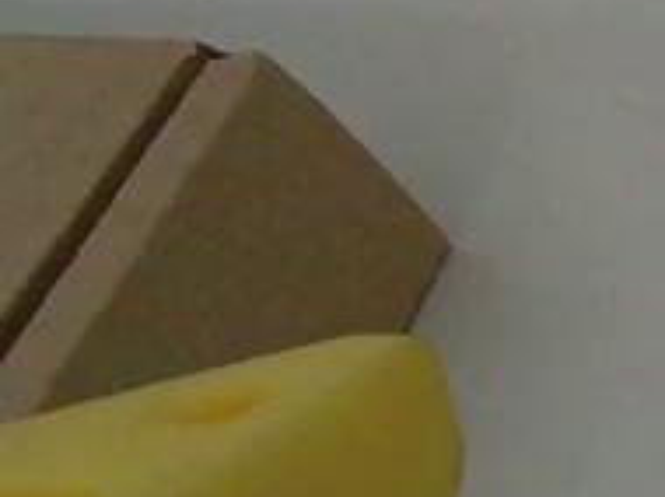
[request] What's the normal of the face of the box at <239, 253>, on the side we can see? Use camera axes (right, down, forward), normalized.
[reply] [0.73, 0.11, -0.67]
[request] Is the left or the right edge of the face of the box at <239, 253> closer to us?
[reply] The left edge
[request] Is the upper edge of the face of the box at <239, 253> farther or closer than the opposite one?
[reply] Closer
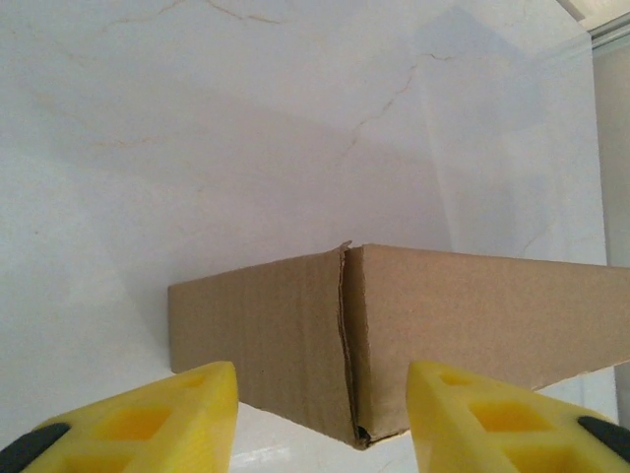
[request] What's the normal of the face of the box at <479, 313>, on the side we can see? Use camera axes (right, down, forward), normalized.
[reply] [0.61, -0.16, -0.78]
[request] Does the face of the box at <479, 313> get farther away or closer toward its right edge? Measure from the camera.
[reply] Farther away
